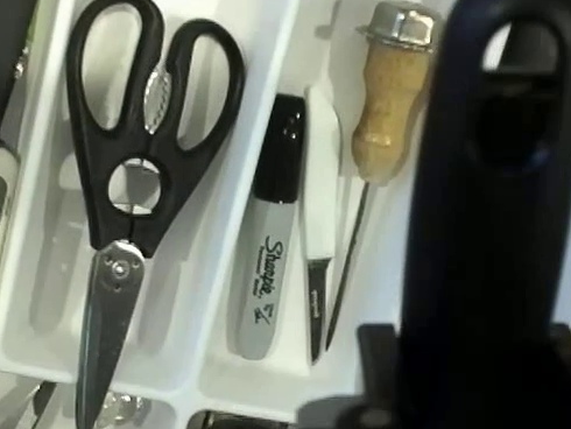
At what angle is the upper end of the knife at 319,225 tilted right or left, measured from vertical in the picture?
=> 2° right
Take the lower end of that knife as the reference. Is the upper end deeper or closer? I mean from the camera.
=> closer
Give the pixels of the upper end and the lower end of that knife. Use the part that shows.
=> 324,84 and 314,362
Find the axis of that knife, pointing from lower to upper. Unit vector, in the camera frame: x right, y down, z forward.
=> (0.03, -0.98, -0.18)
